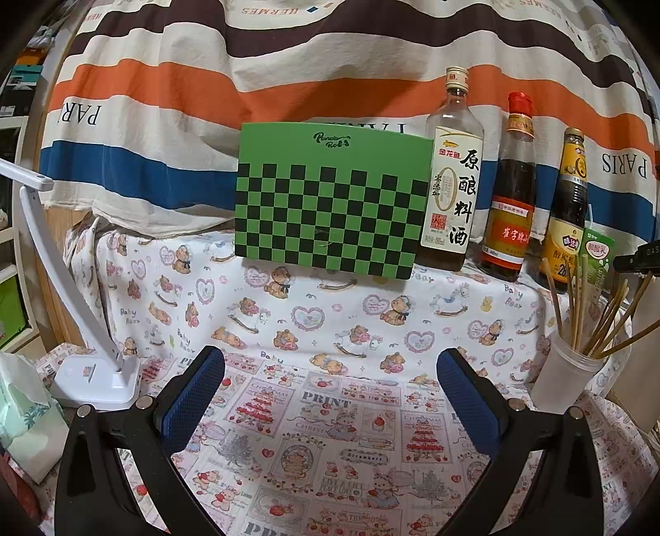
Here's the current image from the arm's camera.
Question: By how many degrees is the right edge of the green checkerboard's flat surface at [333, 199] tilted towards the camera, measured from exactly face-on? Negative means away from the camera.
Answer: 6

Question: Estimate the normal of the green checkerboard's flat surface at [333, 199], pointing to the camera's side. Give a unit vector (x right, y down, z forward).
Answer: [-0.11, 0.34, -0.93]

